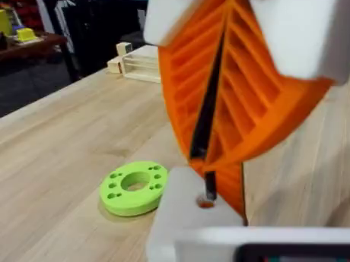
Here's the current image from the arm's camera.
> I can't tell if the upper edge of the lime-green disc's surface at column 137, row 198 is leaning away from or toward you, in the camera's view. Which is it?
away from me
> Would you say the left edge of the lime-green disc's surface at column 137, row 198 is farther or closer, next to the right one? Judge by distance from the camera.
farther
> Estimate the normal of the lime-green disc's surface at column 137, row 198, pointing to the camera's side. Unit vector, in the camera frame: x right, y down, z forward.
[-0.13, -0.83, -0.55]
